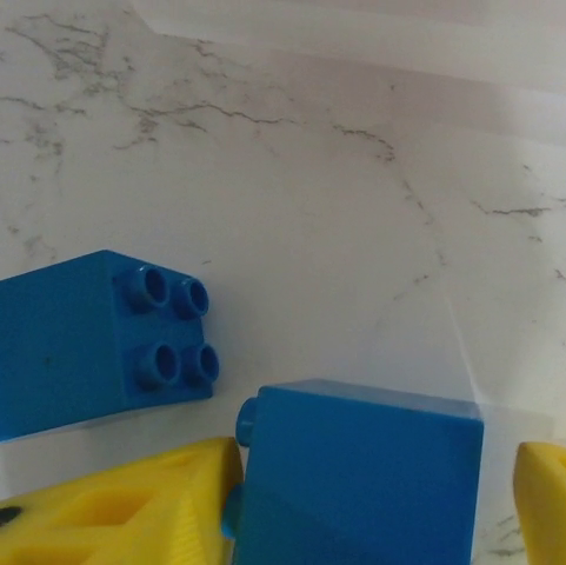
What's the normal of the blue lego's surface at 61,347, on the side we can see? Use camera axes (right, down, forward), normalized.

(-0.36, -0.16, -0.92)

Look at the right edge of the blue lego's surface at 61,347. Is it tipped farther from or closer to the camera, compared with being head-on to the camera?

closer

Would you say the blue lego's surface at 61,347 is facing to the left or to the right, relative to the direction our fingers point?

left

